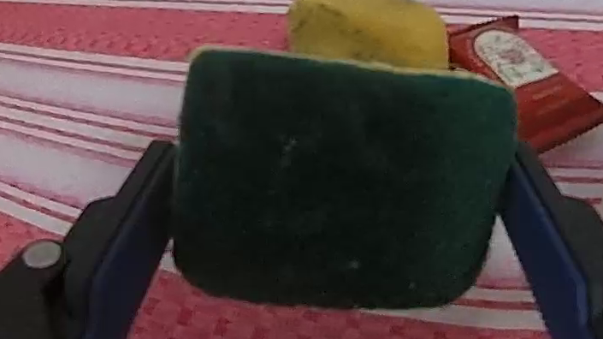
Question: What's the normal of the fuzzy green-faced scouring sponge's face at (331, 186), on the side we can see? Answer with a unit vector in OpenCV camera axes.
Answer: [0.01, 0.26, -0.97]

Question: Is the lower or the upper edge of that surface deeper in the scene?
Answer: The lower edge

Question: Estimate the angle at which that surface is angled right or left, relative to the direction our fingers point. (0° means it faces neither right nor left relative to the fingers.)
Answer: Right by 4°

